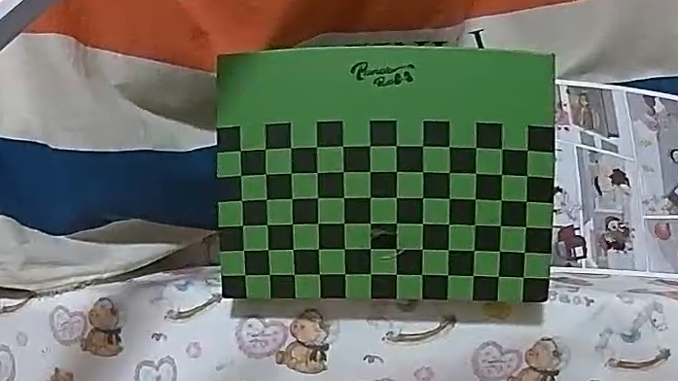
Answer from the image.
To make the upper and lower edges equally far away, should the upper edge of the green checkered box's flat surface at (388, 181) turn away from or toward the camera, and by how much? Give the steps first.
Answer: Normal (right, down, forward): x=-0.10, y=0.03, z=-0.99
Result: Turn it away from the camera by 1°
